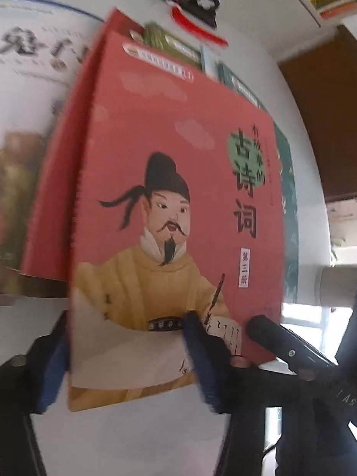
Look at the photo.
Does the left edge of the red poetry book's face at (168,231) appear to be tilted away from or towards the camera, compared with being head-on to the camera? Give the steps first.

Normal (right, down, forward): (0.59, -0.06, -0.80)
Result: Towards

